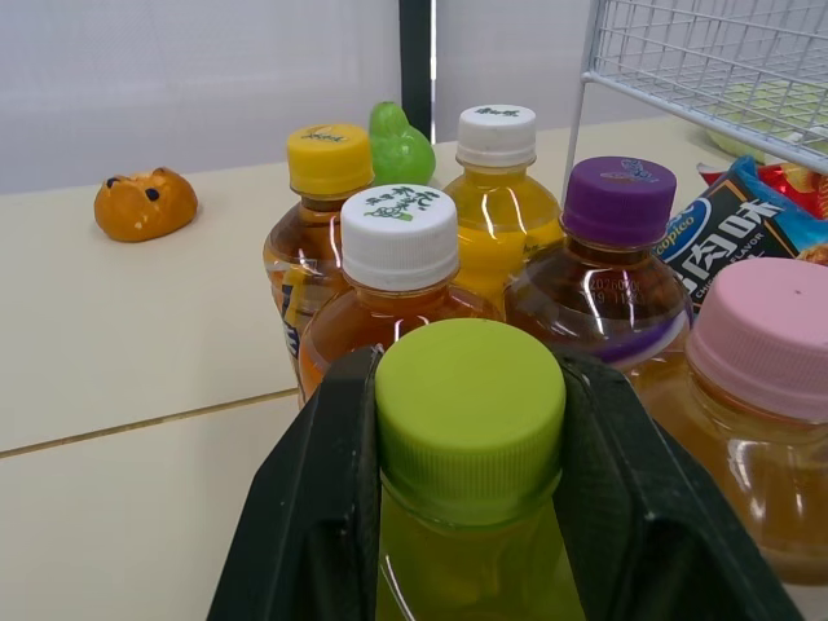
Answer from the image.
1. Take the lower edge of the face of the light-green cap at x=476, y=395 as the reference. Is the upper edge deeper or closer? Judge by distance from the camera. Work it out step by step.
Normal (right, down, forward): x=-0.04, y=-0.85, z=-0.53
Result: Deeper
